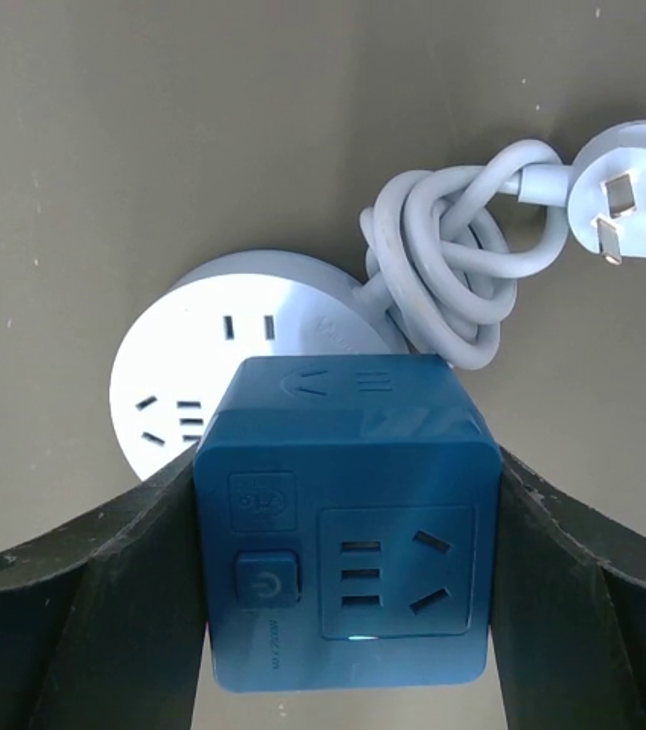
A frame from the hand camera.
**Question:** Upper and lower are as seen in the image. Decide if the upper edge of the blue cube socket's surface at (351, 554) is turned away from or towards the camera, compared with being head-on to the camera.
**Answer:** Towards

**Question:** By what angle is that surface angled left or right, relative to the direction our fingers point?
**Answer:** 3° right

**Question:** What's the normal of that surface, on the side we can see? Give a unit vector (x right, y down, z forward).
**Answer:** (-0.02, 0.24, -0.97)

